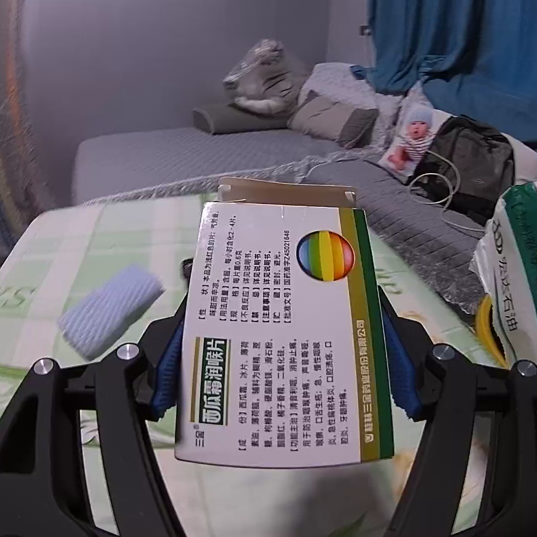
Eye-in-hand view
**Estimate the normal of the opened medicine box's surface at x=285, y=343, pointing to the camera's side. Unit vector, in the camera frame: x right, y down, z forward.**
[0.02, -0.43, -0.90]

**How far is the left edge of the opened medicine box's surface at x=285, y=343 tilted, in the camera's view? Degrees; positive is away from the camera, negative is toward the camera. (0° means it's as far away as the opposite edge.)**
-4

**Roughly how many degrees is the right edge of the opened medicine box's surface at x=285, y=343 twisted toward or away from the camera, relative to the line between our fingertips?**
3 degrees away from the camera.

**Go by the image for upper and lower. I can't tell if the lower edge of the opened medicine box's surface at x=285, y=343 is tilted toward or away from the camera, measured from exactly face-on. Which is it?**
Toward the camera.

